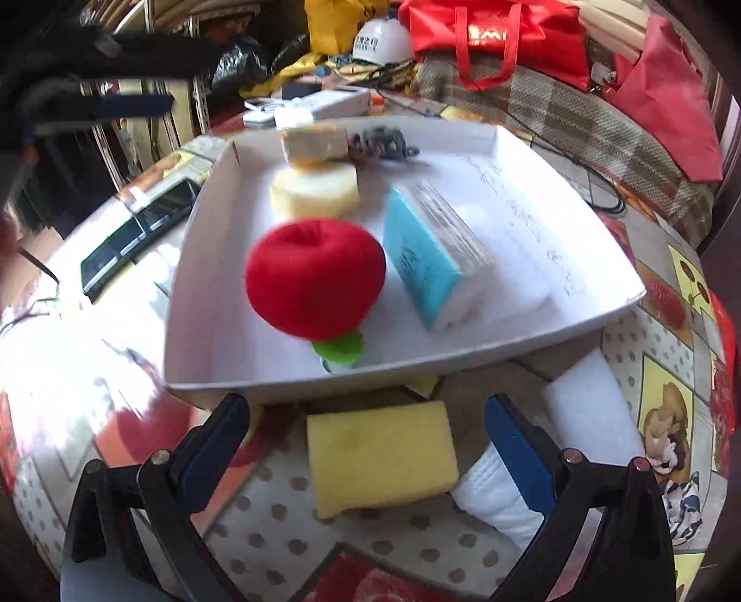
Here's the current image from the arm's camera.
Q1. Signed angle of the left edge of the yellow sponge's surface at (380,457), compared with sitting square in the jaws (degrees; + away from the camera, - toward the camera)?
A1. -1

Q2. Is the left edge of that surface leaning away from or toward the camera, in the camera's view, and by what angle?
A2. toward the camera by 3°

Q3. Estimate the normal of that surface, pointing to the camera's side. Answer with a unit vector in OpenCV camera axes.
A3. x=0.02, y=-0.57, z=-0.82

